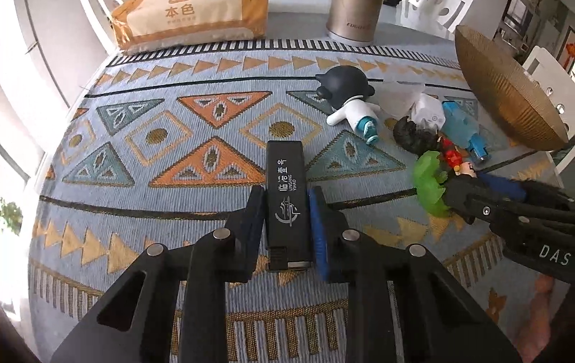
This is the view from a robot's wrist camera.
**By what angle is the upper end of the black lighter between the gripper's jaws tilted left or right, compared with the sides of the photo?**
3° left

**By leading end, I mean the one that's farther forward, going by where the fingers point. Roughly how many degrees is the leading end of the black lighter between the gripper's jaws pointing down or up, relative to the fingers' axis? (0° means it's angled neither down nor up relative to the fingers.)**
34° up

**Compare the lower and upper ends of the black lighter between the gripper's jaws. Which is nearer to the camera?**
The lower end

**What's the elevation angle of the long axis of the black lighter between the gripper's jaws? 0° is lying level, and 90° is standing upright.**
1°

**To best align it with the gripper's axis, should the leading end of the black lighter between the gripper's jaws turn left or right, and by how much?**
Turn it 3° right

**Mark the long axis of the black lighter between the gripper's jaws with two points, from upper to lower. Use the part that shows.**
283,139 and 291,270

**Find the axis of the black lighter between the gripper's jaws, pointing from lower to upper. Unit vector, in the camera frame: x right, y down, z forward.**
x=-0.05, y=-0.88, z=0.48

